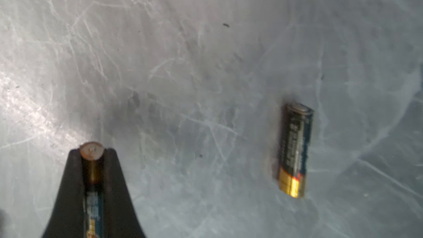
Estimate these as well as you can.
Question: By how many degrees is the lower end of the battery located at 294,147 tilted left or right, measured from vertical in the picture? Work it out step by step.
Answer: Ends: lower 291,196; upper 297,102
Result: 4 degrees left

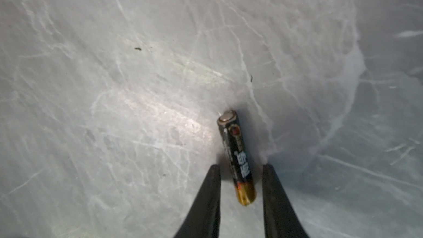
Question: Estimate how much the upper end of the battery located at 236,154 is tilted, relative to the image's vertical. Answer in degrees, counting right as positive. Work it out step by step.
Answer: Ends: upper 226,111; lower 248,204
Result: -13

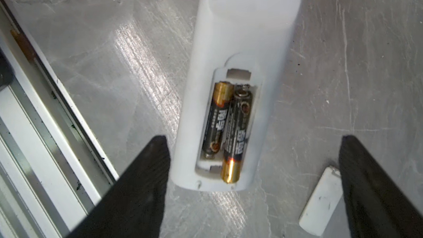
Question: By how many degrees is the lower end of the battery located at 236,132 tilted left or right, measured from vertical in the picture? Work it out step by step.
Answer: Ends: lower 228,183; upper 243,87
Result: 9 degrees left

